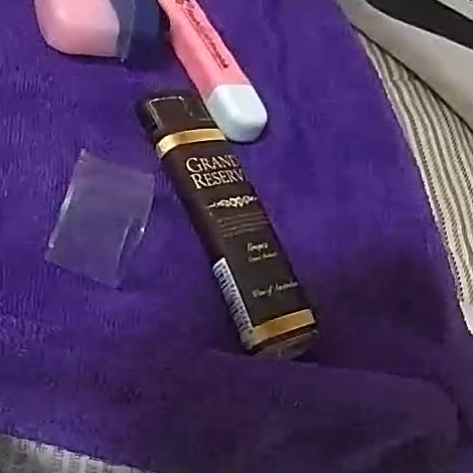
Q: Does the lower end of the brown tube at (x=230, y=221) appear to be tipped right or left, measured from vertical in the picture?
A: Right.
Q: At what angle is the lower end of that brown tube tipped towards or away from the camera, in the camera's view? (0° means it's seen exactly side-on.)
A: 21 degrees towards.
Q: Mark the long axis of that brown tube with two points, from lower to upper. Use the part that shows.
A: (x=289, y=359) and (x=158, y=90)
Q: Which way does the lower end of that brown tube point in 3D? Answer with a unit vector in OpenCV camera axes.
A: (0.44, 0.84, -0.32)
